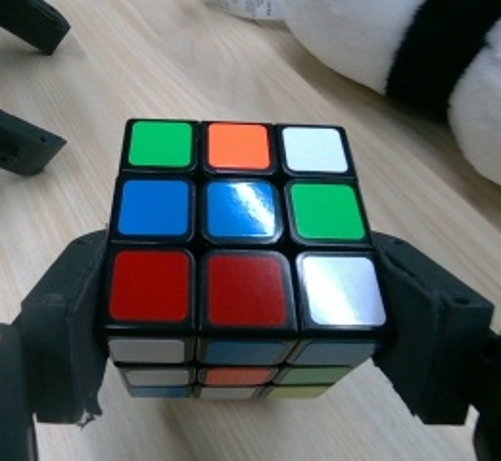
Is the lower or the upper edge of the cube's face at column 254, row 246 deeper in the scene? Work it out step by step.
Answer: Normal (right, down, forward): x=0.13, y=-0.52, z=-0.85
Result: The upper edge
